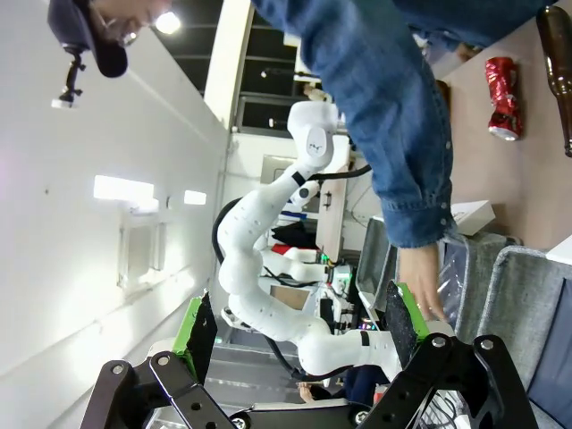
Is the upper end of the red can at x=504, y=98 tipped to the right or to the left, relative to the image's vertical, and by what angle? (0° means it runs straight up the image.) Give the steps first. Ends: upper x=499, y=57; lower x=507, y=139
Result: 5 degrees to the left
